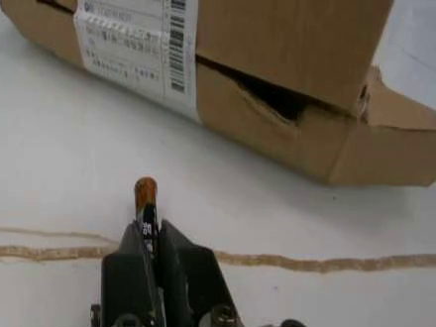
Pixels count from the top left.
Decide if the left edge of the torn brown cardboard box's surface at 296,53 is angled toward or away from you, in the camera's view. away from me
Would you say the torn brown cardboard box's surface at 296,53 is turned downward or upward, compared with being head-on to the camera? downward
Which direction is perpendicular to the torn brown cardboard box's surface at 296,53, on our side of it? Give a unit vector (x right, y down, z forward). [-0.47, 0.43, -0.77]
